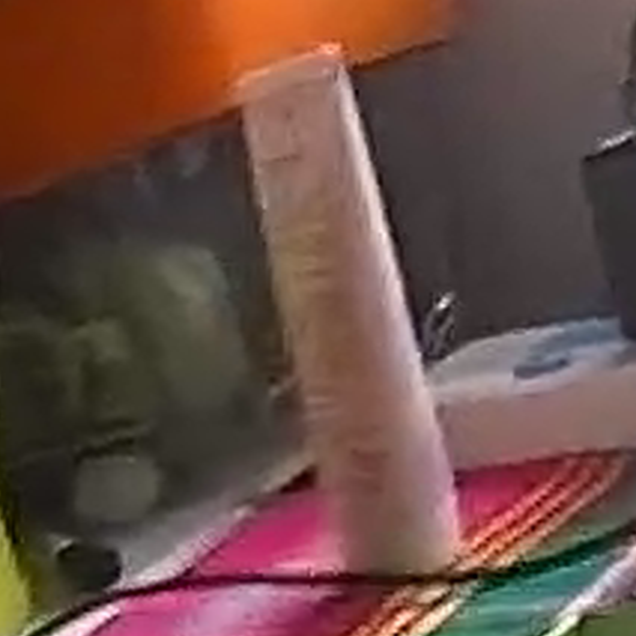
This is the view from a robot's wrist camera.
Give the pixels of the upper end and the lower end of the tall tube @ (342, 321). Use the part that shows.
(288, 57) and (405, 587)
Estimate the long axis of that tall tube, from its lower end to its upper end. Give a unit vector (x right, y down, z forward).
[-0.25, -0.96, -0.08]
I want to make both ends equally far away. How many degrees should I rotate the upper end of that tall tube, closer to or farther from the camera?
Turn it 5 deg farther from the camera
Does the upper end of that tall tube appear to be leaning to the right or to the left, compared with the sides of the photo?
Left
